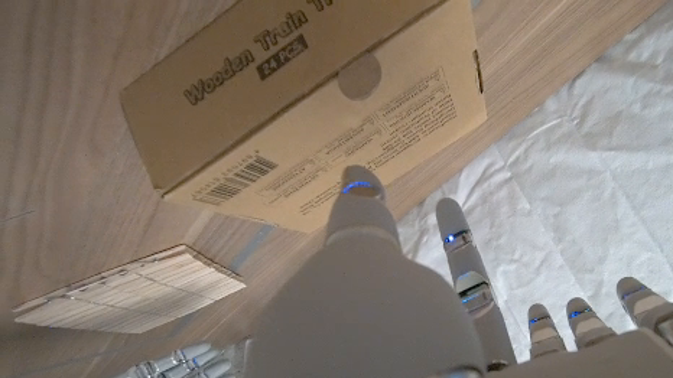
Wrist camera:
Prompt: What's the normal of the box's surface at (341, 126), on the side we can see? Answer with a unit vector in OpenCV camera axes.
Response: (0.35, 0.83, -0.44)

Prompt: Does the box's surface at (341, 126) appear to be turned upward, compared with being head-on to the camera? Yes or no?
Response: no

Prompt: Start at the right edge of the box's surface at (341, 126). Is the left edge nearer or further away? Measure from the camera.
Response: nearer

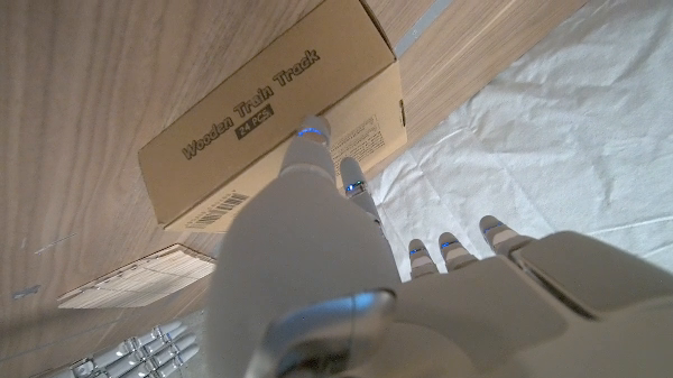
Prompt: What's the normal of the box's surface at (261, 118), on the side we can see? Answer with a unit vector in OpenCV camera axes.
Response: (-0.31, -0.17, -0.94)

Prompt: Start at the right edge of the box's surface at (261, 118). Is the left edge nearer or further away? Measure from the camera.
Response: further away

